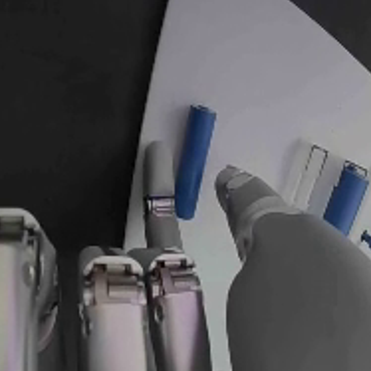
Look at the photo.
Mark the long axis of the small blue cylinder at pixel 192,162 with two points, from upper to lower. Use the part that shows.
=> 204,107 and 181,218
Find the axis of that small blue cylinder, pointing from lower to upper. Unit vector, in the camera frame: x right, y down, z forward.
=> (0.23, -0.92, -0.31)
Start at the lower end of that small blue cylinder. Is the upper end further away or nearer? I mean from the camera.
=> nearer
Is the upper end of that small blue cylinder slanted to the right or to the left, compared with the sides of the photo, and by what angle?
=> 12° right
